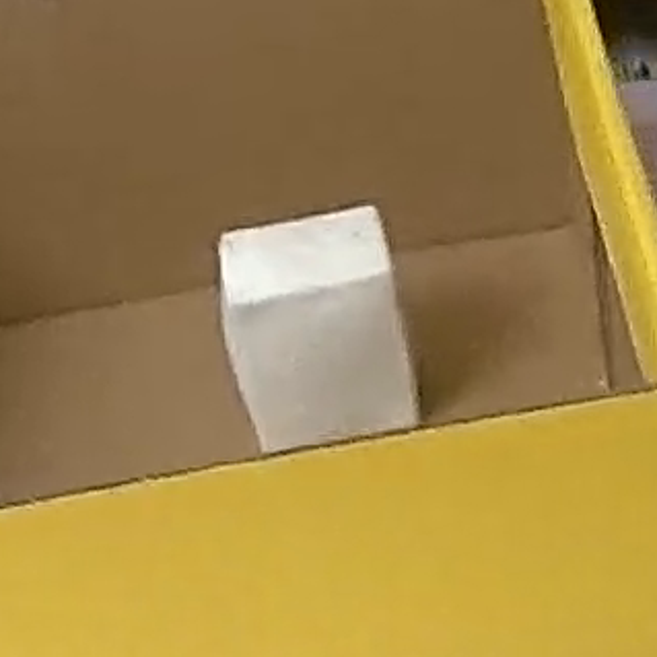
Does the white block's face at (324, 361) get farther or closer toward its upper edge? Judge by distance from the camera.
closer

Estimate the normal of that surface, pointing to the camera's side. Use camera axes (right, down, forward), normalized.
(0.07, 0.61, -0.79)

